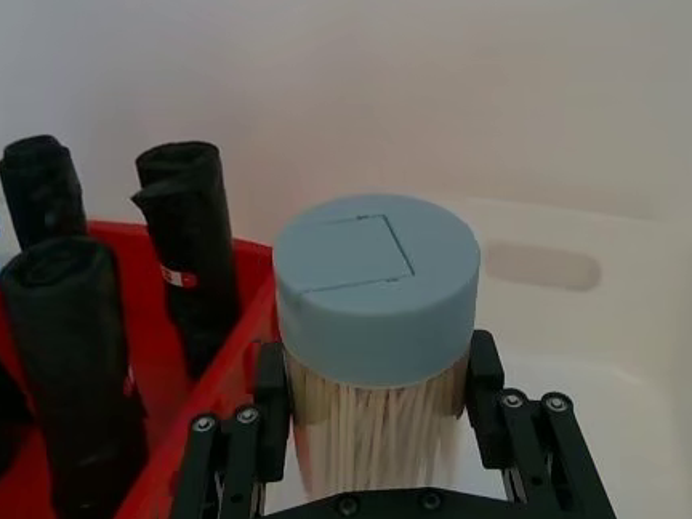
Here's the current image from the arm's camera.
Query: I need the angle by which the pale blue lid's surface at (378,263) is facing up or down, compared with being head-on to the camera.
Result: up by 53 deg
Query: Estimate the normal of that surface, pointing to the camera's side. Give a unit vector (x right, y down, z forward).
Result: (-0.02, -0.80, -0.60)
